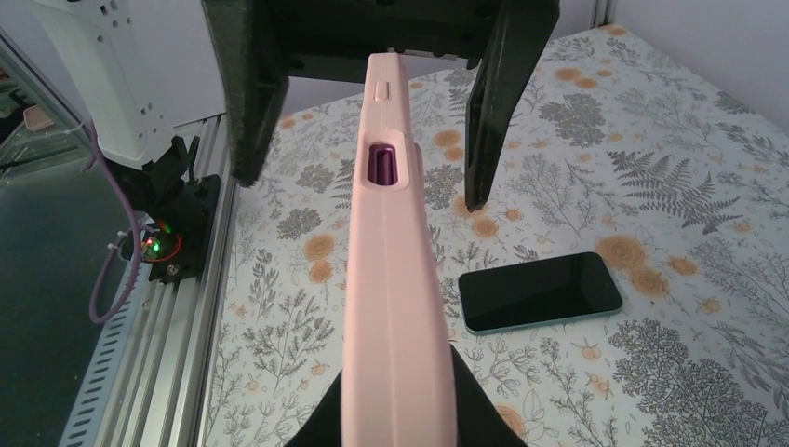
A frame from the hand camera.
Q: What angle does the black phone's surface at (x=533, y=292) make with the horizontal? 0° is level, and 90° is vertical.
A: 2°.
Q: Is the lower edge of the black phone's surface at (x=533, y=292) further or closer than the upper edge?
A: Closer.
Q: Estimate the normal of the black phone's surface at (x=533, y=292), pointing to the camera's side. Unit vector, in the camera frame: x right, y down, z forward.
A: x=-0.23, y=-0.67, z=-0.70
